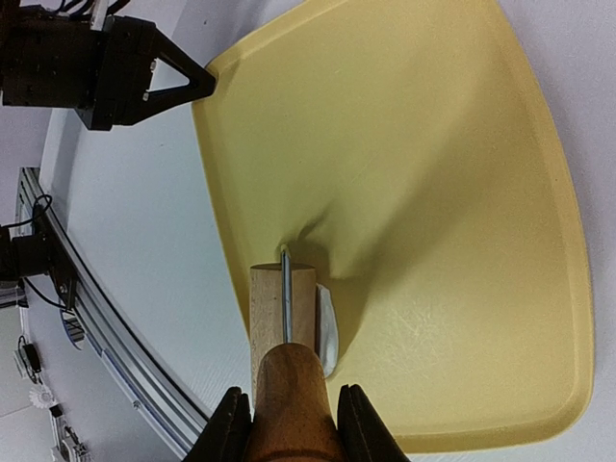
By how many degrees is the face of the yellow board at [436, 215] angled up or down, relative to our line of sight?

5 degrees down.

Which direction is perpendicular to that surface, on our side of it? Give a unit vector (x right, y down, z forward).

[-0.47, 0.12, -0.88]

